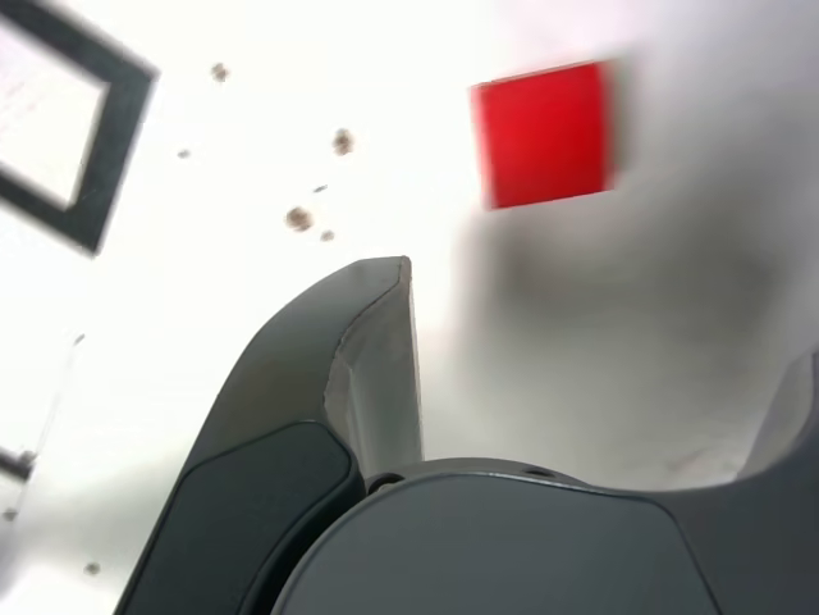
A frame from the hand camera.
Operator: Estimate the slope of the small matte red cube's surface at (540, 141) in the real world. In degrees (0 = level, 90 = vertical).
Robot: 2°.
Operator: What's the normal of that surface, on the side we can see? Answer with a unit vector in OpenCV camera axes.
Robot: x=-0.09, y=0.41, z=-0.91
